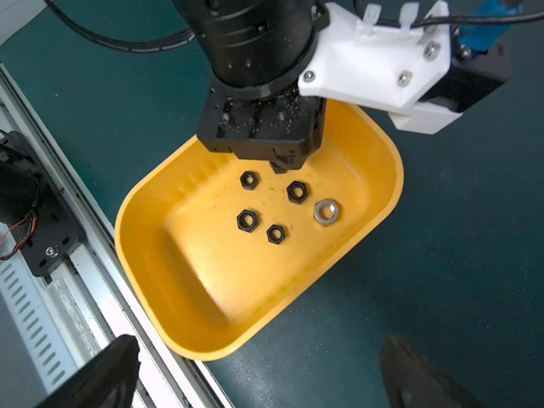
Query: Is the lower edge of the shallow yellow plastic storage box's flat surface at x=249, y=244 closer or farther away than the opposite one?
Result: closer
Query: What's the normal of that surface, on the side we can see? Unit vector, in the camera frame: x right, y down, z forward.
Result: (-0.07, -0.29, -0.95)
